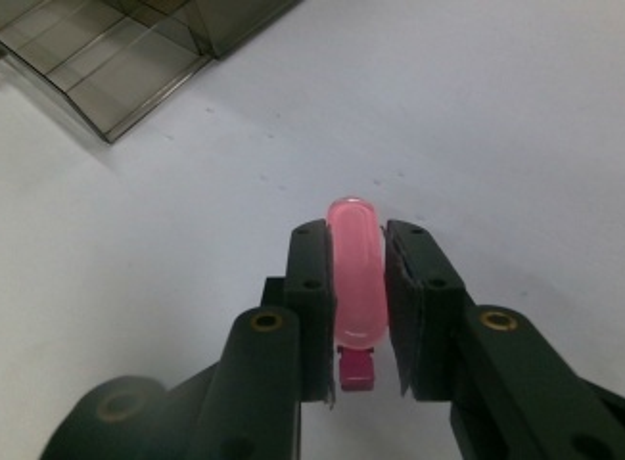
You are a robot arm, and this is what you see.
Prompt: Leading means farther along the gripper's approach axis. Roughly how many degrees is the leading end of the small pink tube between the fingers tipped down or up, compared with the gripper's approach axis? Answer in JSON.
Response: {"direction": "up", "degrees": 41}

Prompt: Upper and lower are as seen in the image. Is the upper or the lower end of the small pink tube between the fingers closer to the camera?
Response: lower

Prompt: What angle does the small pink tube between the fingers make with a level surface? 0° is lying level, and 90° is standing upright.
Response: 0°

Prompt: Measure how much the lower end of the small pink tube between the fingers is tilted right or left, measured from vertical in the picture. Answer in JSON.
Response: {"direction": "right", "degrees": 5}

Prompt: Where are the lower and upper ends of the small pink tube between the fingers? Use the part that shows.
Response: x=364, y=349 and x=351, y=197

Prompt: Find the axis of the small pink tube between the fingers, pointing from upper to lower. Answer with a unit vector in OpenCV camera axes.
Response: [0.02, 0.86, -0.52]

